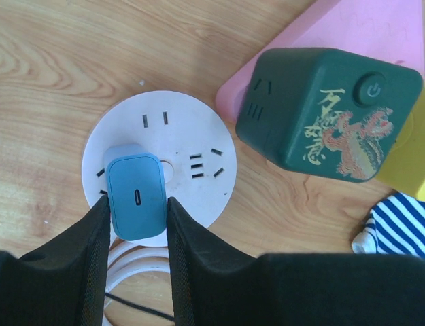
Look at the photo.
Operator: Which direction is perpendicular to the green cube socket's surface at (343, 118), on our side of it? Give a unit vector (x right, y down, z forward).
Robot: x=0.32, y=0.33, z=-0.89
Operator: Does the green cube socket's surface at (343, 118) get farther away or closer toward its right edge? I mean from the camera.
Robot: farther away
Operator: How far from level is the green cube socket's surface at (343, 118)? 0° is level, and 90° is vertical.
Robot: 12 degrees
